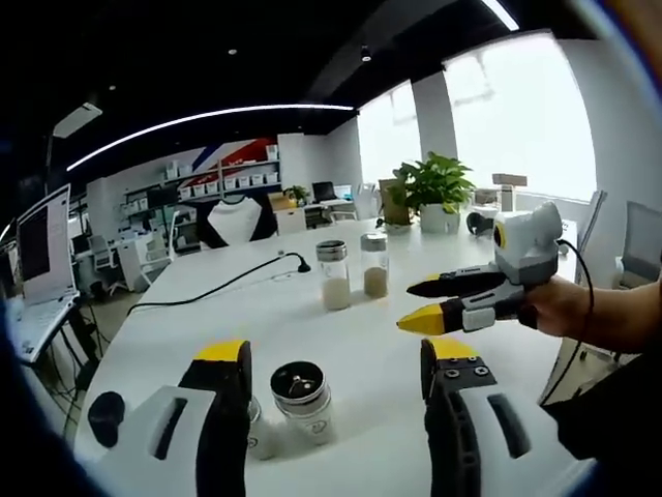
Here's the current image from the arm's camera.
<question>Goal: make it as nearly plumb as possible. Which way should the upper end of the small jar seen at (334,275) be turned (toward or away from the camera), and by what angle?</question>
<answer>0 degrees</answer>
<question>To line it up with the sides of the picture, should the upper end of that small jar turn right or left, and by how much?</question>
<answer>turn it right by 7 degrees</answer>
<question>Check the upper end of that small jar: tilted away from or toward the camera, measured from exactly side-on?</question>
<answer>toward the camera</answer>
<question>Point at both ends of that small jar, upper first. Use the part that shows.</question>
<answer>(330,240) and (339,309)</answer>
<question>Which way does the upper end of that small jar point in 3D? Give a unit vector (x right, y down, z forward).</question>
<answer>x=-0.12, y=-0.95, z=-0.28</answer>
